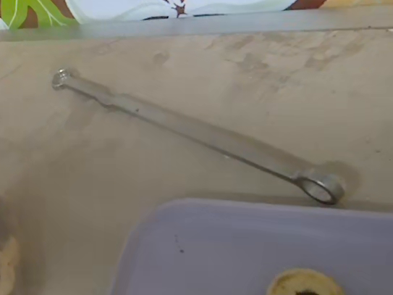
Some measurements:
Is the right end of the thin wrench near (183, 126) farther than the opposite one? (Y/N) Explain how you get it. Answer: Ends: right (346, 189); left (53, 75)
Axis, left to right (right, down, forward): [0.75, 0.33, -0.57]
Result: N
